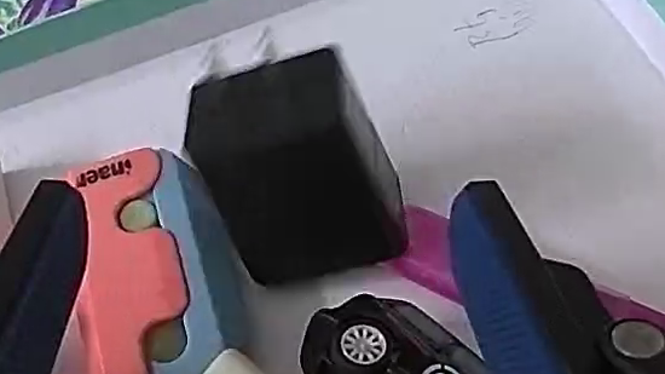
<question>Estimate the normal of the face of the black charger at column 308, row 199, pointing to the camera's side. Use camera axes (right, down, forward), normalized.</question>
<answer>x=0.09, y=0.72, z=-0.69</answer>
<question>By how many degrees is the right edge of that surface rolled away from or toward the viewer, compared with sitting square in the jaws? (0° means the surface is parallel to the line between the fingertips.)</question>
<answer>1 deg away from the viewer.</answer>
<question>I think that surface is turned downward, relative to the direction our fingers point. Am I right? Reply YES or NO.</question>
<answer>YES</answer>
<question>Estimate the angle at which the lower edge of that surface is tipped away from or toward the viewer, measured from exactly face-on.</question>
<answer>47 deg away from the viewer.</answer>
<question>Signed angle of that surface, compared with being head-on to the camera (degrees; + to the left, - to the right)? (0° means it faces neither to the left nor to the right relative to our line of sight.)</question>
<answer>-6</answer>
